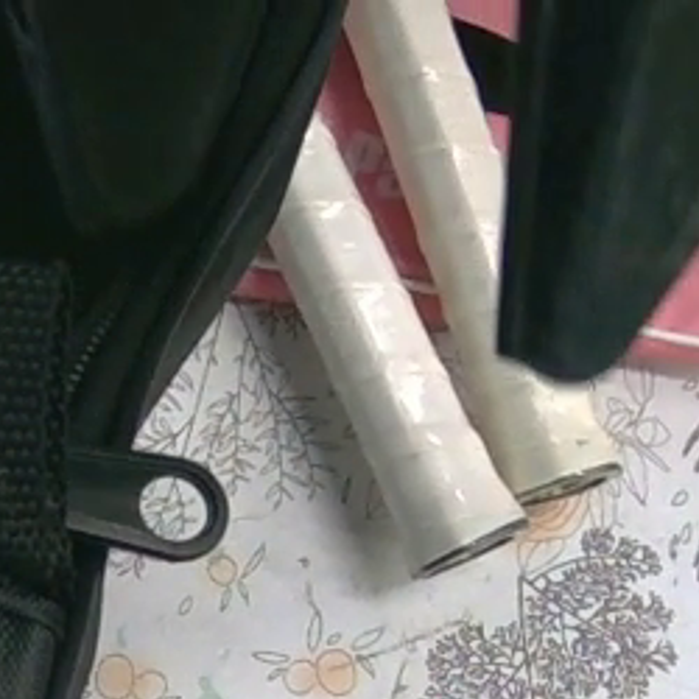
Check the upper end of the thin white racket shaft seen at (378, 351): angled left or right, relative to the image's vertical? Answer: Left.
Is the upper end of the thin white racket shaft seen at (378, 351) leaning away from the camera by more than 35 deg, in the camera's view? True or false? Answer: False.
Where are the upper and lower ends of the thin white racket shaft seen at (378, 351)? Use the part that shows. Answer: (283, 139) and (469, 557)
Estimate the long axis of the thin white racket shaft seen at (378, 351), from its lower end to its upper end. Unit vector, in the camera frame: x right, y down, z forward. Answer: [-0.39, -0.85, 0.36]
